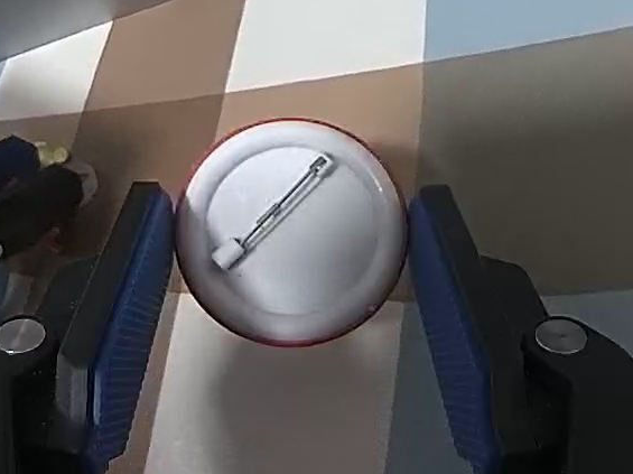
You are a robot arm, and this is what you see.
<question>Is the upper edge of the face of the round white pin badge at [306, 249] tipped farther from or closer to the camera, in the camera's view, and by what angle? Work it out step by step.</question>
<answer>Normal (right, down, forward): x=-0.02, y=-0.05, z=-1.00
Result: 2° farther</answer>
